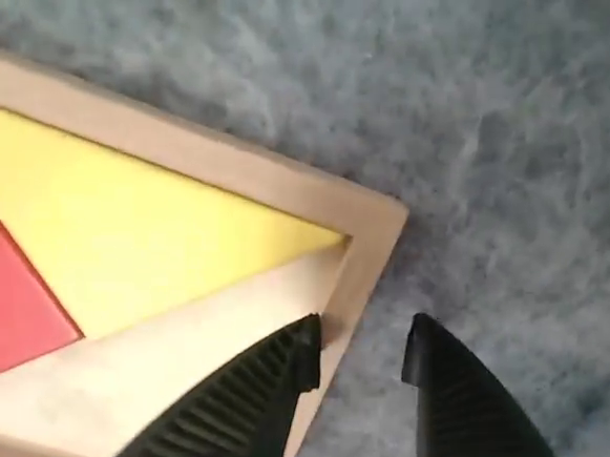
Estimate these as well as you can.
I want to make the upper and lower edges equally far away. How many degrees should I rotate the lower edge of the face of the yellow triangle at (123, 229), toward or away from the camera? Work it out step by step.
Normal (right, down, forward): (-0.09, 0.36, -0.93)
Result: turn it 24° toward the camera
